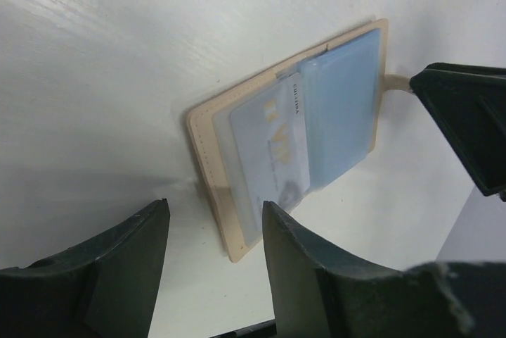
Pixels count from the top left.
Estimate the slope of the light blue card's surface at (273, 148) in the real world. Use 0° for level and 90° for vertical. 1 degree
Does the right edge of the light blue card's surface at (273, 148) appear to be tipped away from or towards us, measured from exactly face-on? away
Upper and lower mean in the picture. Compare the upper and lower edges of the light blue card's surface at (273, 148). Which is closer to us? upper
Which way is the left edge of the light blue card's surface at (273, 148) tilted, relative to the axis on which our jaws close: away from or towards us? towards
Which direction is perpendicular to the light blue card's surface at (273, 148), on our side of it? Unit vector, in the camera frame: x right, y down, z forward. x=0.67, y=0.34, z=-0.66
